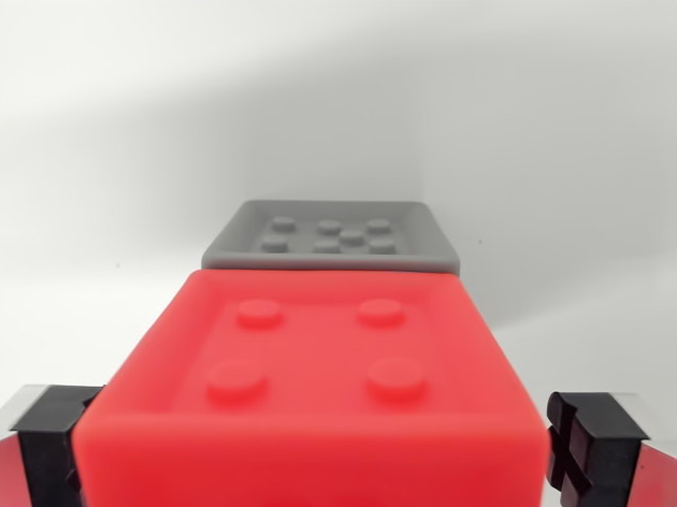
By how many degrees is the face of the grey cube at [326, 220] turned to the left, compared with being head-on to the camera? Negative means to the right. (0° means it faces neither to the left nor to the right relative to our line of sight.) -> 1
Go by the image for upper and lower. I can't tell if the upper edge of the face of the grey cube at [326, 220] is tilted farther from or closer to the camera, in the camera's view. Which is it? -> farther
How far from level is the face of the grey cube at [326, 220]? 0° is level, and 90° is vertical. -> 89°
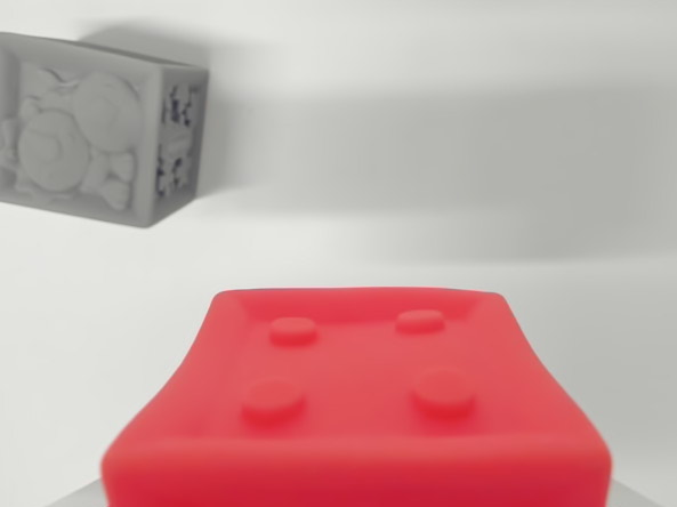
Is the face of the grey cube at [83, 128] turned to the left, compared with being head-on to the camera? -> yes
